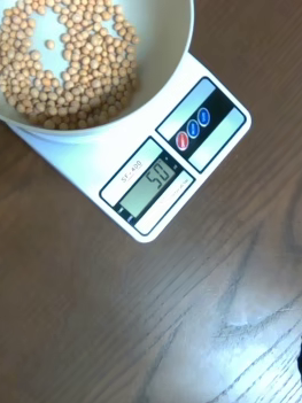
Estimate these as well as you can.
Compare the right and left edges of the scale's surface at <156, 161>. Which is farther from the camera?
Right.
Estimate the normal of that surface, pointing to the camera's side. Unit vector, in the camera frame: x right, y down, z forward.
x=0.22, y=-0.02, z=-0.98
